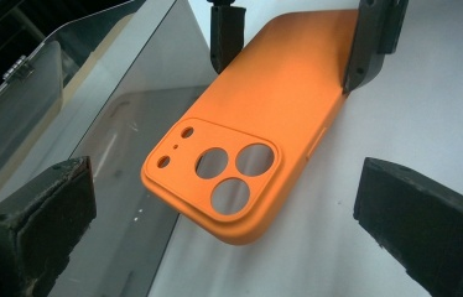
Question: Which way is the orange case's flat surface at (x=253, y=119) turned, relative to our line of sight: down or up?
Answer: up

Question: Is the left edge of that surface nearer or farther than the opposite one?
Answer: farther

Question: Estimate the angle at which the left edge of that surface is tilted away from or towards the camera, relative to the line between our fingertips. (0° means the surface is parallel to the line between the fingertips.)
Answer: away by 23 degrees

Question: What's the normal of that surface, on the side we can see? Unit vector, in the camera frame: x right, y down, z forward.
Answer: (-0.31, -0.57, -0.76)

